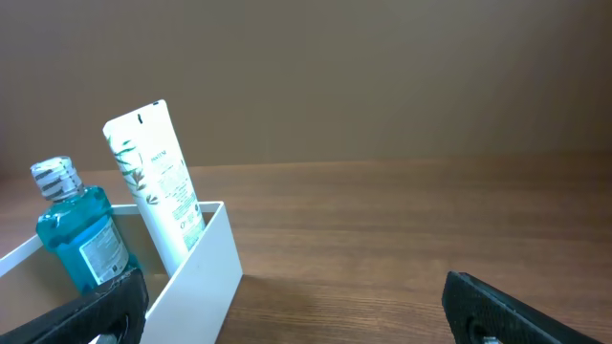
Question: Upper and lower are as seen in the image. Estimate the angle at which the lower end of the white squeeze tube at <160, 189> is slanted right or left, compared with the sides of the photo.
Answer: right by 19°

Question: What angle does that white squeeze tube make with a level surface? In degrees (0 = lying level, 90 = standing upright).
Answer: 83°

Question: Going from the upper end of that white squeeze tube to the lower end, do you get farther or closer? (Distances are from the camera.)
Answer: farther

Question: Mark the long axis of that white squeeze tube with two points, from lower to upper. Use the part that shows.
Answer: <188, 268> and <132, 105>

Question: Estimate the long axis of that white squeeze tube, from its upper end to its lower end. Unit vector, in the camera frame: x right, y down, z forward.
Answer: (0.17, 0.93, 0.33)

